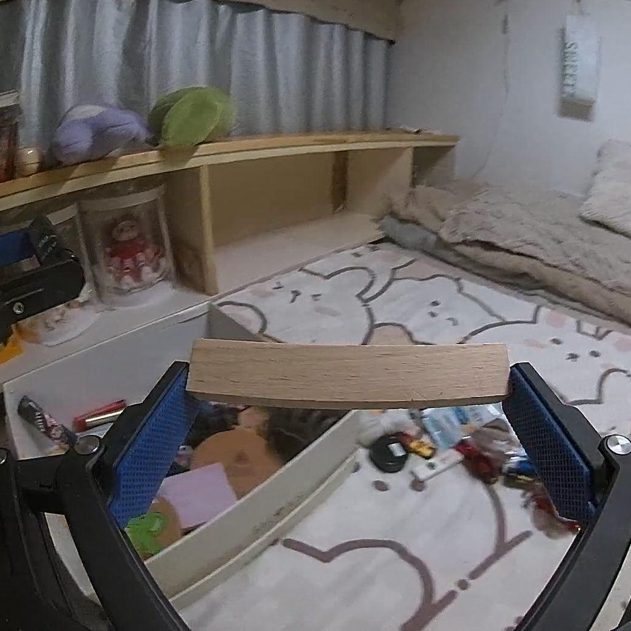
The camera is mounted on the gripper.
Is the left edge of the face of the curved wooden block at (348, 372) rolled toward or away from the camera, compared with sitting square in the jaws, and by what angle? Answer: Toward the camera by 3°
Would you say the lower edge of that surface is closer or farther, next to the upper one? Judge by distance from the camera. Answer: Closer
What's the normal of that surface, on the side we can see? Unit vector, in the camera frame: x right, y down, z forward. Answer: [-0.04, -0.39, -0.92]
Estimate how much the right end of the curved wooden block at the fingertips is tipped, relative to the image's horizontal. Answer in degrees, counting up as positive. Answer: 0
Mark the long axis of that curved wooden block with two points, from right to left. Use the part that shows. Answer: (509, 369) and (188, 371)
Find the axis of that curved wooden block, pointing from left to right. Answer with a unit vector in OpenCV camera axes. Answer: [1.00, 0.01, -0.05]
